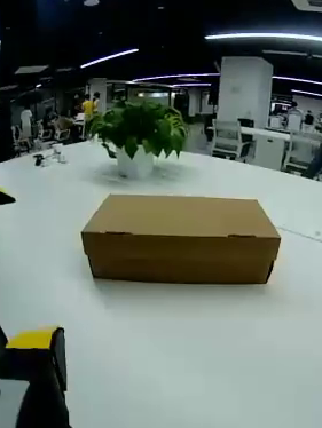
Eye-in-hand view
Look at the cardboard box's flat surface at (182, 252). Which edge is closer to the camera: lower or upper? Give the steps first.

Normal (right, down, forward): x=-0.11, y=0.45, z=-0.89
Result: Upper.

